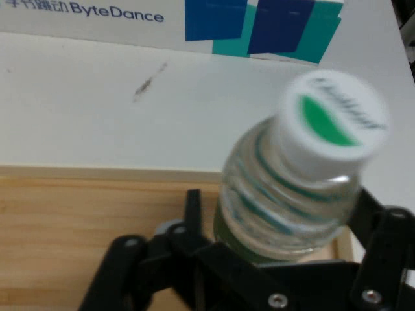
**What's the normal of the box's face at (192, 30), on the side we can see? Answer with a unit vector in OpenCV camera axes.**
(-0.09, 0.91, -0.40)

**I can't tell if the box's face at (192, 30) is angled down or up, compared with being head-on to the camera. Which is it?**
down

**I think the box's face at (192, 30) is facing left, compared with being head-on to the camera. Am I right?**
yes

